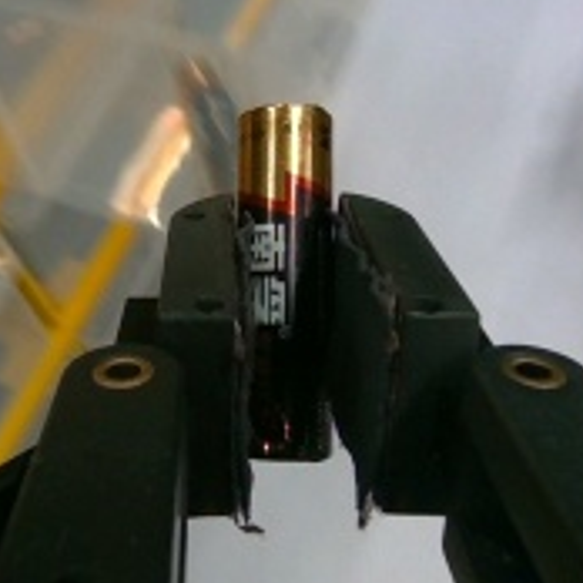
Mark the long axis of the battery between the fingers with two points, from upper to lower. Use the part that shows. (283, 105) and (294, 460)
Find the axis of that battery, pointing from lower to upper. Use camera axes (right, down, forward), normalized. [-0.03, -1.00, -0.09]
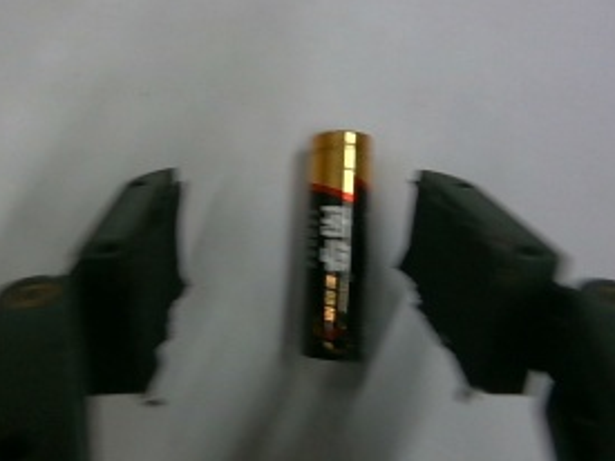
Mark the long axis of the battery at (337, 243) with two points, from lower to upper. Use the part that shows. (330, 359) and (342, 130)
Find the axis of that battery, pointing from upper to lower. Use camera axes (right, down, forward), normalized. [-0.07, 0.99, -0.15]
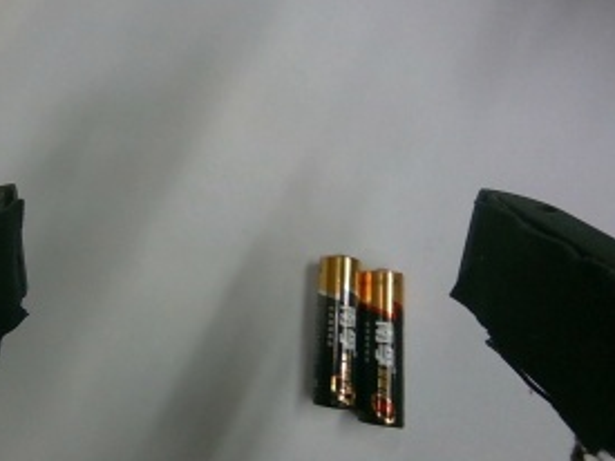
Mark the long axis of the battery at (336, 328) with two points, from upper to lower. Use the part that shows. (338, 255) and (332, 407)
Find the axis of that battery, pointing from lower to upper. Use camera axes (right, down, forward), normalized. [0.06, -0.96, 0.28]
